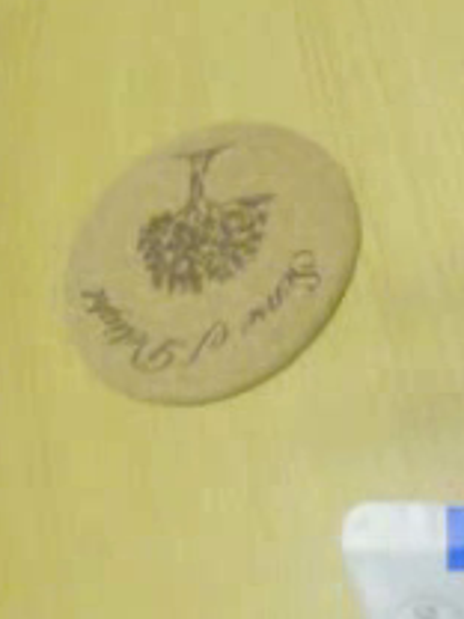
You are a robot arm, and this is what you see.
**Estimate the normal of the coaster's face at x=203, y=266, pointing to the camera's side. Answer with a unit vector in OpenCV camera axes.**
x=-0.37, y=-0.45, z=-0.81

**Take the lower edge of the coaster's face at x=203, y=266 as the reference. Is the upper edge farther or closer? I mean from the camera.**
farther

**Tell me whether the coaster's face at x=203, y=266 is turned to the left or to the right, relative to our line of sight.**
left

